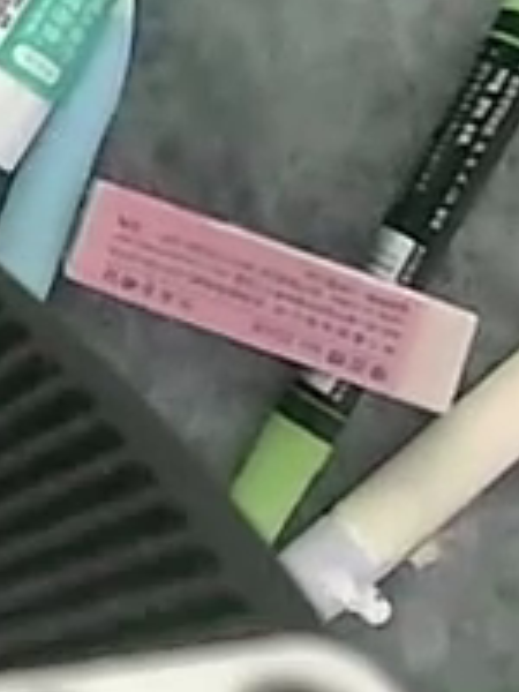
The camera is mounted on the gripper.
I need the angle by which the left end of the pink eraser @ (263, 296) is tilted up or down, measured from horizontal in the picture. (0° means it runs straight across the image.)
21° up
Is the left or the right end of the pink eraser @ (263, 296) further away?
the right end
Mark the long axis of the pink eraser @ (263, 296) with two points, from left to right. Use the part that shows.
(79, 225) and (463, 372)
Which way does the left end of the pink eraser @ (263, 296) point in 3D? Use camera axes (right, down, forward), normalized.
[-0.90, -0.32, -0.30]
